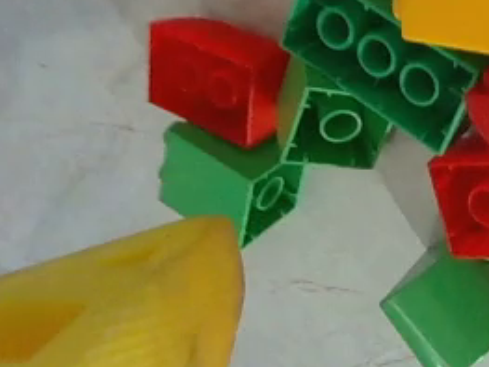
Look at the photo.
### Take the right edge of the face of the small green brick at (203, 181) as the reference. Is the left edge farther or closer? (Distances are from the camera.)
Farther.

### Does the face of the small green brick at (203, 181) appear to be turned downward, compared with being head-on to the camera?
Yes.

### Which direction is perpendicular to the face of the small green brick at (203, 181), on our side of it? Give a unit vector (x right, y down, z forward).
x=-0.67, y=0.42, z=-0.62

